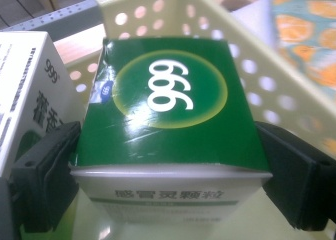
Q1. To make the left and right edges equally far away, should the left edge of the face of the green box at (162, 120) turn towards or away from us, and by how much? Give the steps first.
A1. Normal (right, down, forward): [0.08, -0.53, -0.84]
Result: Turn it away from us by 4 deg

